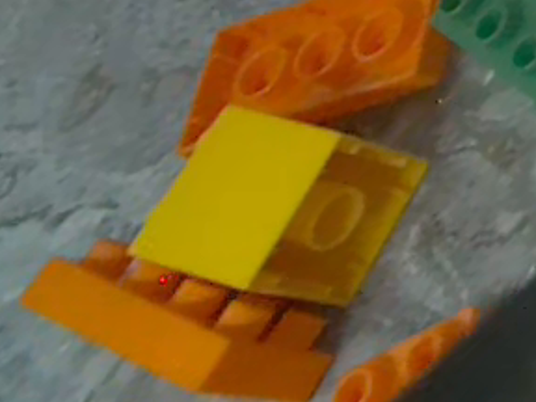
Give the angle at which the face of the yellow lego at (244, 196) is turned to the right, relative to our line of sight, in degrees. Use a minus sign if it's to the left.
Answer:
-44
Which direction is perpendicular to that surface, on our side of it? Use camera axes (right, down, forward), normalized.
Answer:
(-0.65, -0.28, -0.70)
